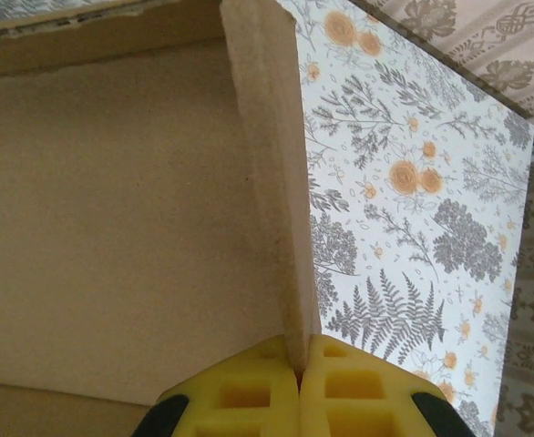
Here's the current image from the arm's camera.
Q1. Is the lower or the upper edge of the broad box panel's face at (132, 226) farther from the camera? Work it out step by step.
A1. Normal (right, down, forward): (-0.31, 0.19, -0.93)
Result: lower

